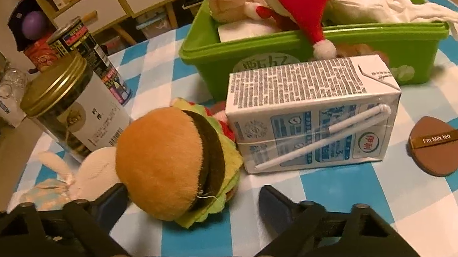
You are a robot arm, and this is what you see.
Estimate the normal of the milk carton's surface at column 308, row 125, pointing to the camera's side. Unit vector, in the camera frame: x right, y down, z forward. x=-0.10, y=0.73, z=-0.68
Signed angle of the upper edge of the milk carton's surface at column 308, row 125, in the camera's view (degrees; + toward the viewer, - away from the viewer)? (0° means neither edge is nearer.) 46
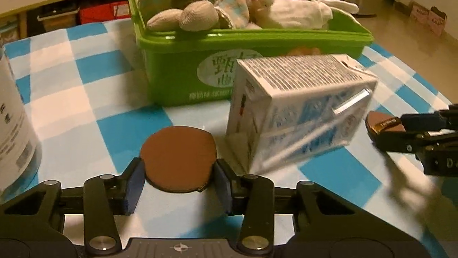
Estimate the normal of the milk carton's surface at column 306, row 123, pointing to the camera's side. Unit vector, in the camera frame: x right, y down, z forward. x=0.41, y=0.64, z=-0.65
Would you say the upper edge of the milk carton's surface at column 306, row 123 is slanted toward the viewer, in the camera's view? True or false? True.
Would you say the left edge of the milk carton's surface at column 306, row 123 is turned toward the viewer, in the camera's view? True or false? True.
